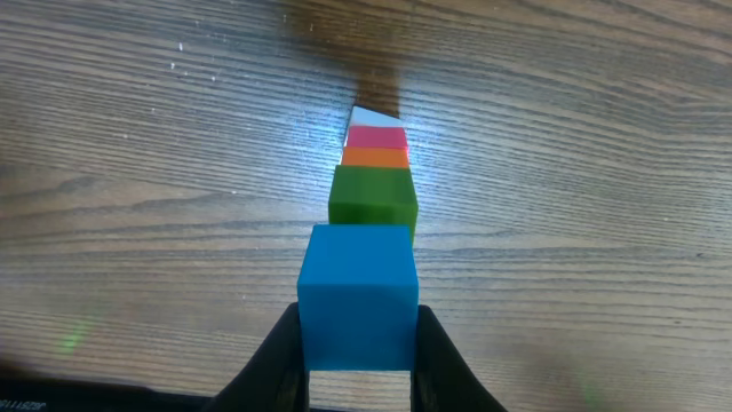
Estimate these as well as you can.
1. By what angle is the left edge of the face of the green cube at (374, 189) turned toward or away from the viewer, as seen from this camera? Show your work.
Normal (right, down, forward): x=-0.03, y=-0.84, z=-0.54
Result: 2° away
